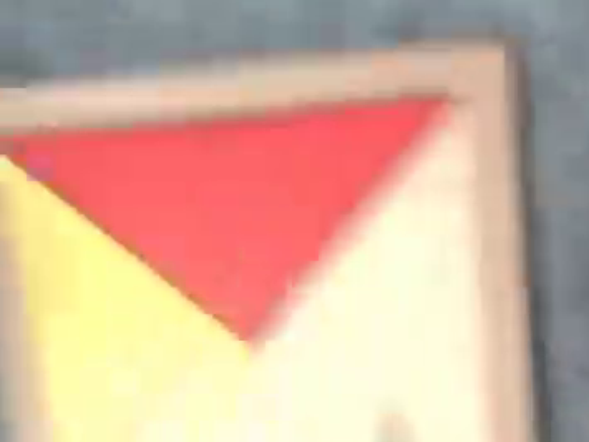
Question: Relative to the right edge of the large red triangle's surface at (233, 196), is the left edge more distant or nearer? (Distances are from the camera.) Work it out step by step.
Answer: Normal (right, down, forward): [-0.33, 0.02, -0.94]
Result: More distant

